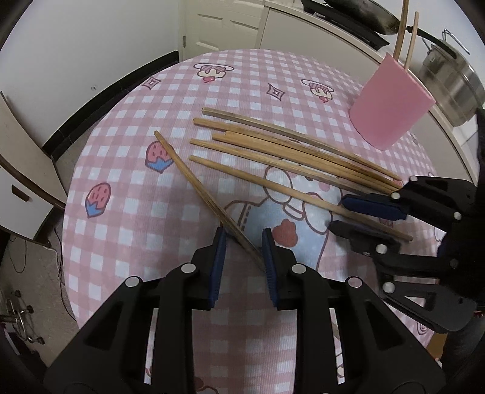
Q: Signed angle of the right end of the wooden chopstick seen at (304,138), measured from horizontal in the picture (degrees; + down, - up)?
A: 19
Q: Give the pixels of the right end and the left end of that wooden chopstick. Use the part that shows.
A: (401,180) and (201,110)
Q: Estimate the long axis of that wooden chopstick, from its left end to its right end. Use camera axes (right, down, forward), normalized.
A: [0.97, 0.25, 0.06]
